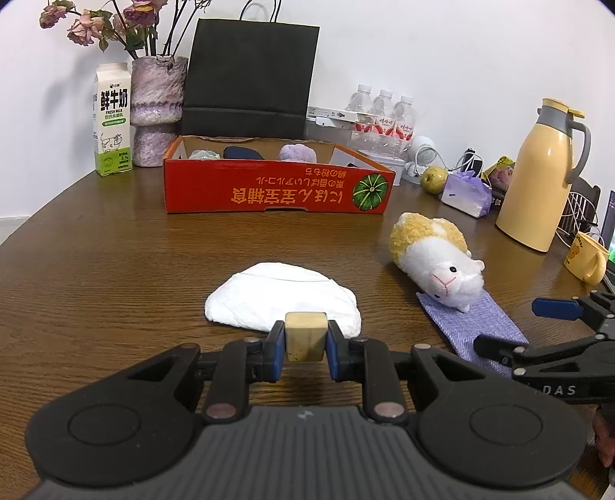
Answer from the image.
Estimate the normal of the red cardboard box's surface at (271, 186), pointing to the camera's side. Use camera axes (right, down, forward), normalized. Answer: x=0.31, y=0.54, z=-0.78
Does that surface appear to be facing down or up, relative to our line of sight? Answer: down
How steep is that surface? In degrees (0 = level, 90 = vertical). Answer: 87°
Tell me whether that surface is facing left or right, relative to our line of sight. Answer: right
